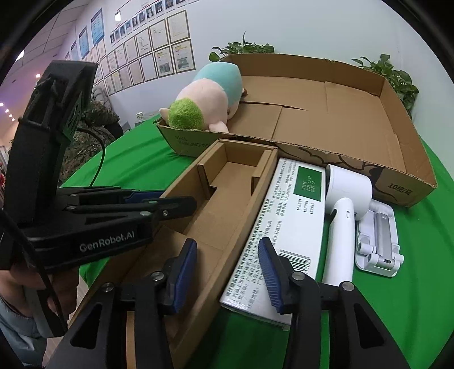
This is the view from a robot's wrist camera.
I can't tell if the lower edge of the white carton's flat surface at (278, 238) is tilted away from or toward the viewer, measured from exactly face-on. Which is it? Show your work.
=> Normal (right, down, forward): x=-0.06, y=-0.73, z=-0.68
Result: toward
